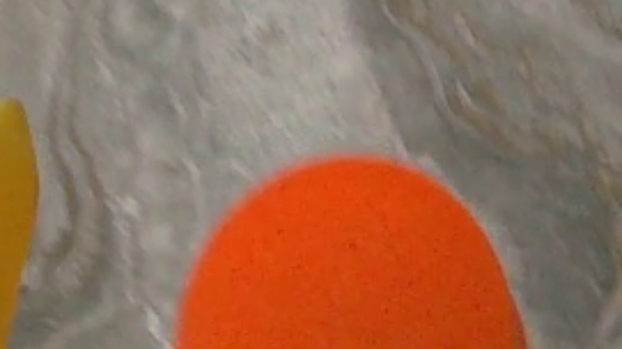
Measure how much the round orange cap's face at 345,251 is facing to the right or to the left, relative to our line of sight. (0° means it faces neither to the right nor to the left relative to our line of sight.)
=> Left by 8°.
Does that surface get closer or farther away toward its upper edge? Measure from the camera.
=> Farther away.
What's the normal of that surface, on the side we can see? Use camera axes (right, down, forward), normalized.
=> (-0.15, -0.51, -0.85)
